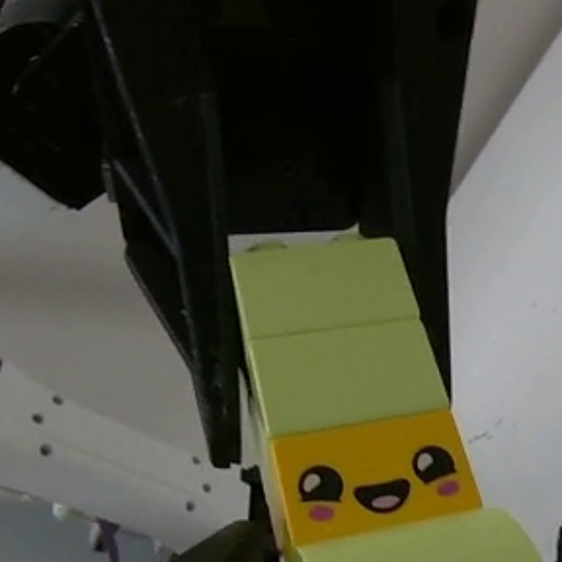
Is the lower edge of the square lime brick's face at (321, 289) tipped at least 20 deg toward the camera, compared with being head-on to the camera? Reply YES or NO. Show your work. Normal (right, down, forward): [0.01, -0.66, -0.75]
Result: YES
